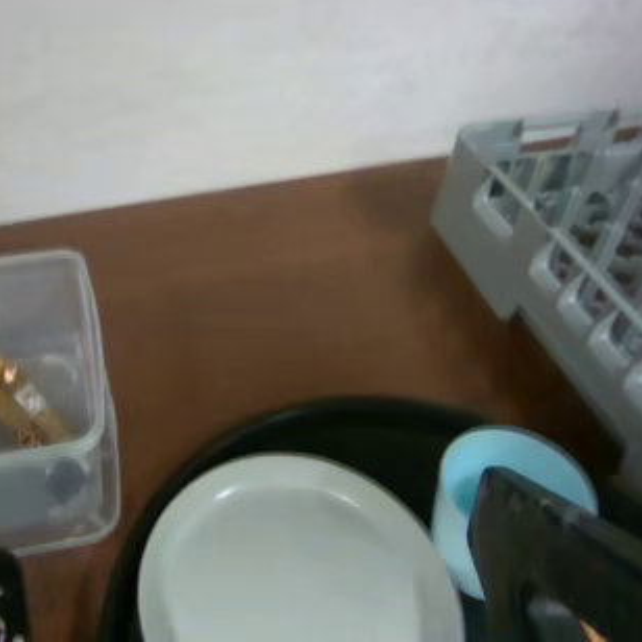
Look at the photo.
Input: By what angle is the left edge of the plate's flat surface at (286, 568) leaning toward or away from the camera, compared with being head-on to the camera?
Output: 7 deg toward
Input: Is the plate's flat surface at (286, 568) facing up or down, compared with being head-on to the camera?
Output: up
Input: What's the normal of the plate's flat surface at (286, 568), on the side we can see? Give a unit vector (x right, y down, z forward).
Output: (0.13, -0.68, -0.72)
